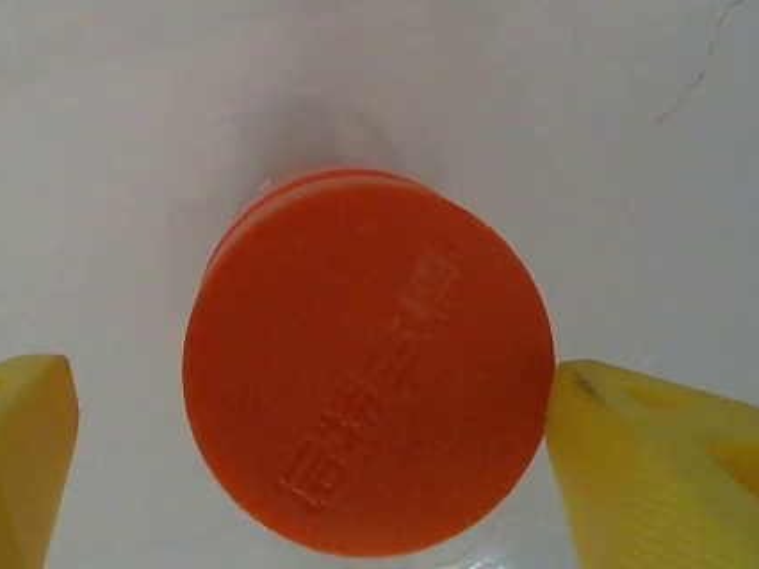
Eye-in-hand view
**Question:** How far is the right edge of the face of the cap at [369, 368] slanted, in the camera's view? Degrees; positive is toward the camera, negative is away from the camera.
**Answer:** -7

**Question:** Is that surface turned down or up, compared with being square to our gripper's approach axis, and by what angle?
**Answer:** 26 deg up

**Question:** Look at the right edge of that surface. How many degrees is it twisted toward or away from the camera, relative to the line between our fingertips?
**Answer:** 2 deg away

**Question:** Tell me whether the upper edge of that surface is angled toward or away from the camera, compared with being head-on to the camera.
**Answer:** toward

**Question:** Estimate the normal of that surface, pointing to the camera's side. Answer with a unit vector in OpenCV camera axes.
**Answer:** x=0.13, y=0.22, z=-0.97

